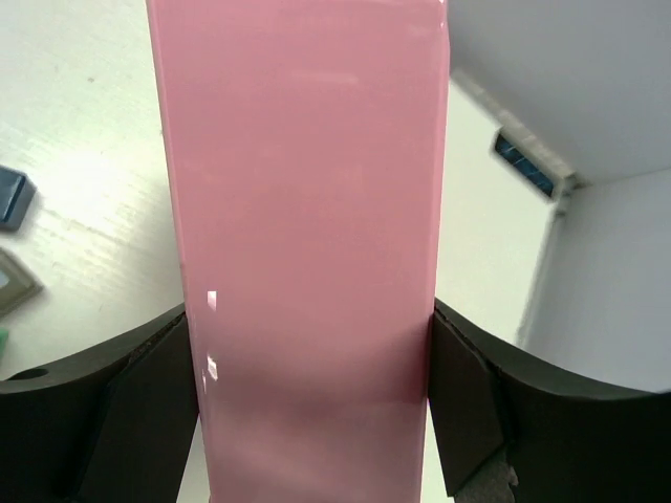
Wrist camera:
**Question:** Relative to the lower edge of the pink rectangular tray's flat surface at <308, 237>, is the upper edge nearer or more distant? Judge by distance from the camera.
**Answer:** nearer

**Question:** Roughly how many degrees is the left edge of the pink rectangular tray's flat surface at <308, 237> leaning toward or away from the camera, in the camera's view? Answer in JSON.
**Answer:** {"direction": "toward", "degrees": 2}

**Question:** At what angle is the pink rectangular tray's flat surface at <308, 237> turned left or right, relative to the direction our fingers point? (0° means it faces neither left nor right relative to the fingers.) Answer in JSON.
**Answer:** {"direction": "right", "degrees": 7}

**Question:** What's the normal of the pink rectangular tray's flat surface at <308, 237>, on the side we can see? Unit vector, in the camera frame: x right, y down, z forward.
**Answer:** x=0.09, y=0.24, z=-0.97

